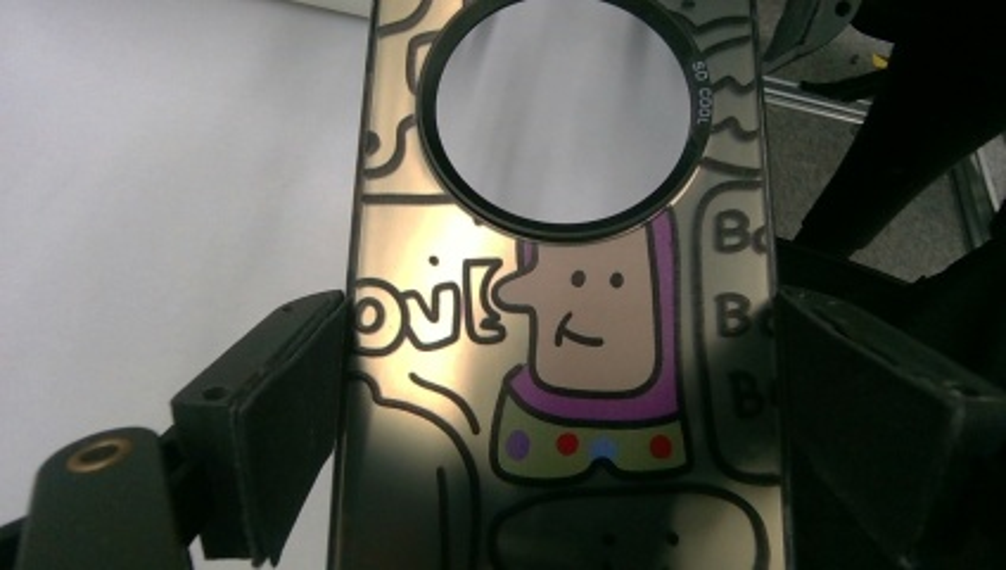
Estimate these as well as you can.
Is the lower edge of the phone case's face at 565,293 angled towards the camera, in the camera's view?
yes
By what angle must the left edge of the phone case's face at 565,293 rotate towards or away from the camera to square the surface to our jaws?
turn it 2° towards the camera
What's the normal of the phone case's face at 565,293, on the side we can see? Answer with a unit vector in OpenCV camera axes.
(-0.03, -0.19, -0.98)
